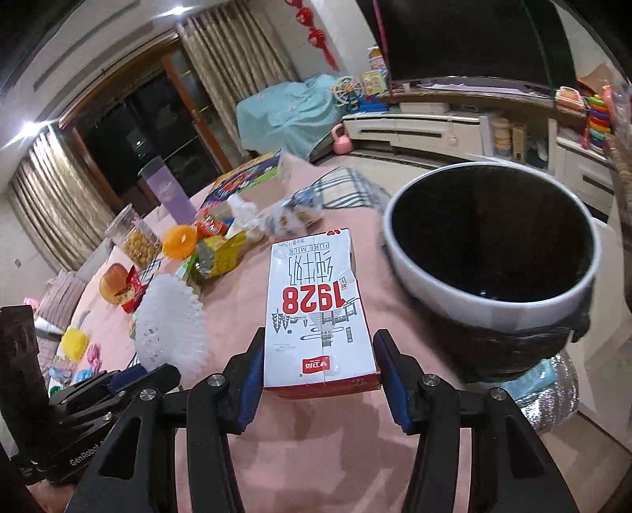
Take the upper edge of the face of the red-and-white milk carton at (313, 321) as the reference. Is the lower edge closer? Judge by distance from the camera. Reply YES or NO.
YES
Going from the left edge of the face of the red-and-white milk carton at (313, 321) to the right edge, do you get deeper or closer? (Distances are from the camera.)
Closer.
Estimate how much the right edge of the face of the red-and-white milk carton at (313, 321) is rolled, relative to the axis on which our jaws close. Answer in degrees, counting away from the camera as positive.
-11
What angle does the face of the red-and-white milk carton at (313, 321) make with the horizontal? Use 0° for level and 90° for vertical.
14°.
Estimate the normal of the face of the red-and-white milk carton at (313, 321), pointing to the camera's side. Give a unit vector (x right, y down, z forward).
(-0.21, -0.65, -0.73)
